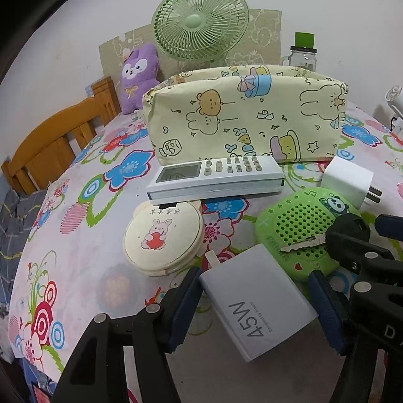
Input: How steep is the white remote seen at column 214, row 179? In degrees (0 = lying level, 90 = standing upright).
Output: 2°.
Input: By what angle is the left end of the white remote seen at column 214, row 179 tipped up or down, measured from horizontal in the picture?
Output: Down by 8°.
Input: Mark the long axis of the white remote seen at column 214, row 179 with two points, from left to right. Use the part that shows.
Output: column 146, row 191 and column 283, row 171
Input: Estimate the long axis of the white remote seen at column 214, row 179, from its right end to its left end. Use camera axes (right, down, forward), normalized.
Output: x=-0.98, y=0.14, z=0.11
